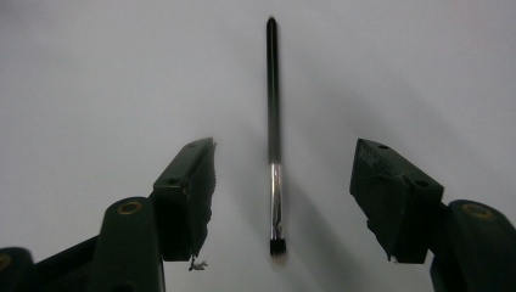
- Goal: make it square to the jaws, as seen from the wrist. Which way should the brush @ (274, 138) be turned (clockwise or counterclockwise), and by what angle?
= turn it clockwise by 1°
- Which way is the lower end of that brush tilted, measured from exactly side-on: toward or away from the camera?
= toward
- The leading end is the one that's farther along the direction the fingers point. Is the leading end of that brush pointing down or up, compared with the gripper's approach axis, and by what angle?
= up by 58°
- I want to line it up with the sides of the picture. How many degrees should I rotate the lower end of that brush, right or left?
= turn it left by 1°
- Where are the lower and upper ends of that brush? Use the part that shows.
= (277, 256) and (271, 17)
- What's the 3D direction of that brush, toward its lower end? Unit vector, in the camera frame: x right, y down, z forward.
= (0.01, 0.97, -0.24)
